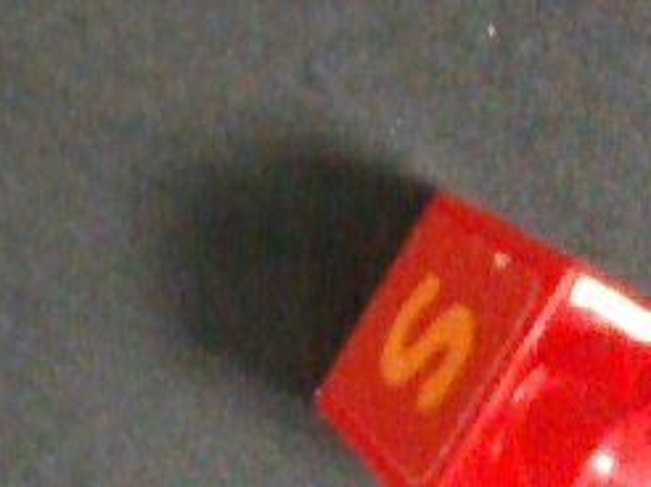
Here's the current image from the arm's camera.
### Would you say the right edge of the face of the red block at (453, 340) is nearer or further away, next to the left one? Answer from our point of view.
Nearer

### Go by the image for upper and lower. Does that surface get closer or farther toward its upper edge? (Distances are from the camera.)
Farther

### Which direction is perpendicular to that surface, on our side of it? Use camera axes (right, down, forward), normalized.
[-0.81, -0.46, -0.37]

